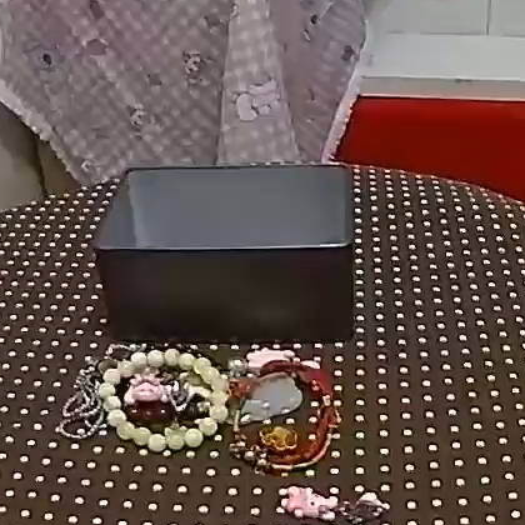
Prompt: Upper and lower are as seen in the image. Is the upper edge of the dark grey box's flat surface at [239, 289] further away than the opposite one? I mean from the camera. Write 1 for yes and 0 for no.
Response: 0

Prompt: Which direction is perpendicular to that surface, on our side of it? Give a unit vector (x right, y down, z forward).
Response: x=-0.07, y=0.58, z=-0.81

